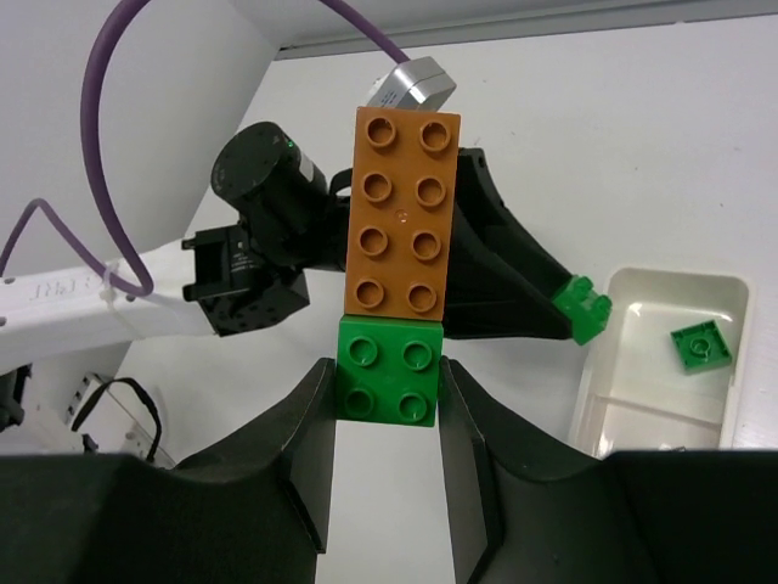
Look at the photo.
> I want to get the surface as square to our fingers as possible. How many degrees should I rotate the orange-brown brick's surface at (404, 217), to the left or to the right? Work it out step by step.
Normal (right, down, forward): [0.01, 0.13, -0.99]
Fingers: [0.00, -0.75, 0.67]
Result: turn it 1 degree left
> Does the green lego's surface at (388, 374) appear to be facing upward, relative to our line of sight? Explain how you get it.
Normal (right, down, forward): [0.00, 0.08, -1.00]
Result: no
